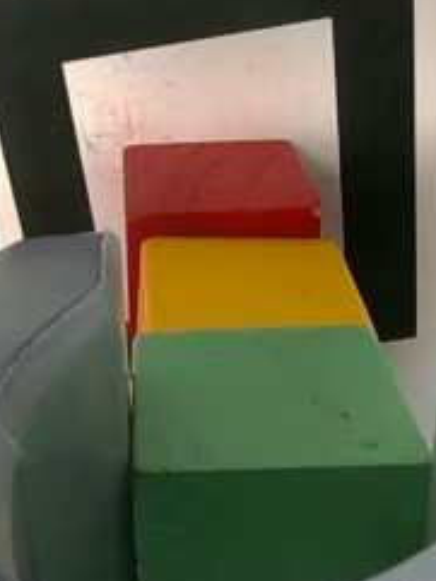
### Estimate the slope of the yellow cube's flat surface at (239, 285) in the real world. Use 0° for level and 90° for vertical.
86°

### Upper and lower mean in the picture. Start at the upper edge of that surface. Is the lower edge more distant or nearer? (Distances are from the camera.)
nearer

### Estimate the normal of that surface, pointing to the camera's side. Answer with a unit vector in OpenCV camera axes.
(0.01, -0.91, -0.42)

